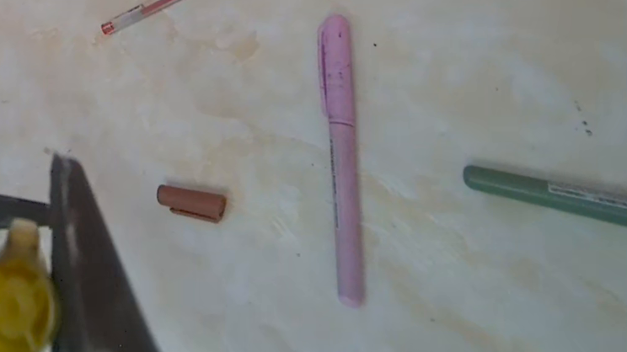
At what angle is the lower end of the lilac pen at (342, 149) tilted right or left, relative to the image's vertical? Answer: 4 deg right.
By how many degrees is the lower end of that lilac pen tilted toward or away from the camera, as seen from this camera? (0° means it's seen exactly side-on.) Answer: 7 deg toward.
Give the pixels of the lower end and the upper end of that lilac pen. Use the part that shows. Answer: (354, 307) and (332, 14)
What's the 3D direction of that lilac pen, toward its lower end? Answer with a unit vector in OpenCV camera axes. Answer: (-0.05, 1.00, -0.08)
